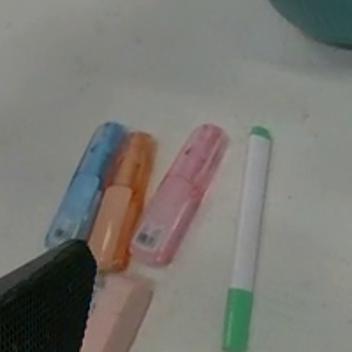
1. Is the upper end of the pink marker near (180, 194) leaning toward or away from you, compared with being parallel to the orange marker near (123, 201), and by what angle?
8 degrees toward me
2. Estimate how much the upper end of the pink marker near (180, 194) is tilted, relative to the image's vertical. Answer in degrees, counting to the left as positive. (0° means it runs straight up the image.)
-27
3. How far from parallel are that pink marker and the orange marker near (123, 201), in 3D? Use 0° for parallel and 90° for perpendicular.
13 degrees
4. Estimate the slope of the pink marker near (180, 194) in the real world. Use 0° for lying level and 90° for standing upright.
4 degrees
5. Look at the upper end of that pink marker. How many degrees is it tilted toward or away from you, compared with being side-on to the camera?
14 degrees away from me
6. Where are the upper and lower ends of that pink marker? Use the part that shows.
(215, 125) and (145, 264)
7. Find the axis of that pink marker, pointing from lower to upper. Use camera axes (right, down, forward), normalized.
x=0.43, y=-0.87, z=0.25
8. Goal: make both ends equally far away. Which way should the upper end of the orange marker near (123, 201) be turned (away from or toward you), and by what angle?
Turn it 19 degrees toward me
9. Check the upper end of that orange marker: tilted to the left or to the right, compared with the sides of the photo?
To the right
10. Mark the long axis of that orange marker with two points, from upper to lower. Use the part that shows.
(145, 132) and (101, 271)
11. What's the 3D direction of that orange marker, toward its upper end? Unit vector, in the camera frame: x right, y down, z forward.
x=0.25, y=-0.89, z=0.38
